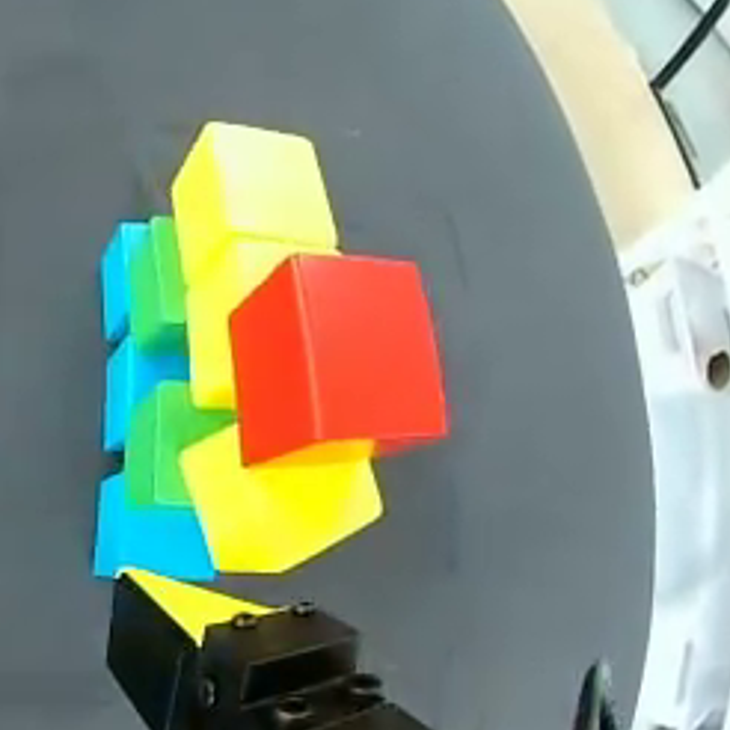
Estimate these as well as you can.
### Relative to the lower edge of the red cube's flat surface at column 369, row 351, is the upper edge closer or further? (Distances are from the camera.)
further

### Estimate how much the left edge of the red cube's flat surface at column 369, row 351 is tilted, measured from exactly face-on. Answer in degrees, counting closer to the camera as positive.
35

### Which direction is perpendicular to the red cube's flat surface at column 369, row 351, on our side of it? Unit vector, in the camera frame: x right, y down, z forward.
(0.54, -0.25, -0.80)

